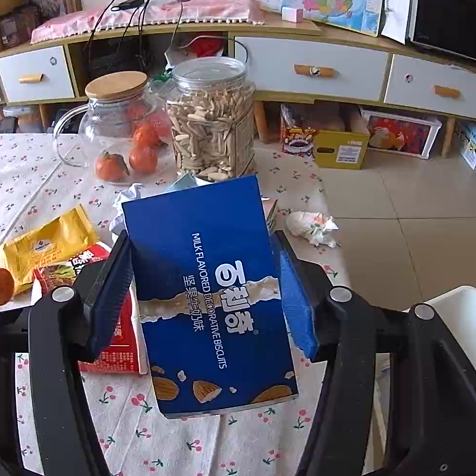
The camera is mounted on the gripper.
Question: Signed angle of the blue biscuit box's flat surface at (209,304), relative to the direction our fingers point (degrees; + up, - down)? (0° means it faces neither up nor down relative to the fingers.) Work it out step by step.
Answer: Normal (right, down, forward): (-0.01, -0.08, -1.00)
Fingers: (-0.11, -0.48, 0.87)
Result: 34

